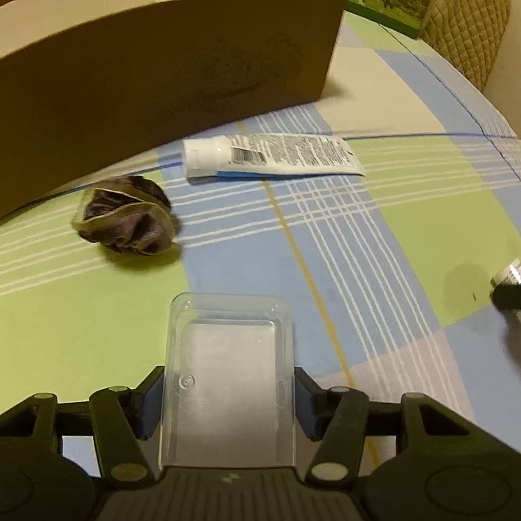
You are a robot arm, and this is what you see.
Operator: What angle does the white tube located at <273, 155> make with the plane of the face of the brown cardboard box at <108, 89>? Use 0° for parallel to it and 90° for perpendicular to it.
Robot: 12°
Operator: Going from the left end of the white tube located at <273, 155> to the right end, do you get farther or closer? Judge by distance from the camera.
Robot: Farther
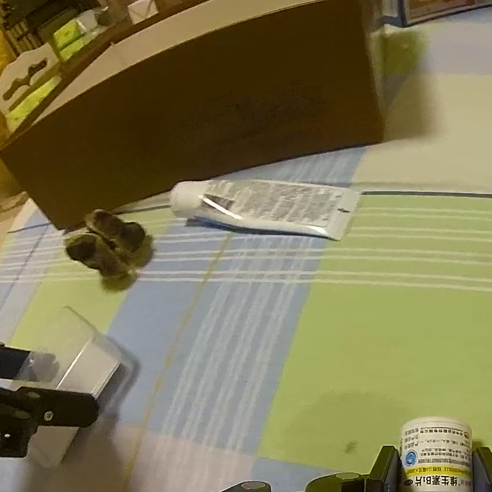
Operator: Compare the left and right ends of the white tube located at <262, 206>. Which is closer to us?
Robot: Right
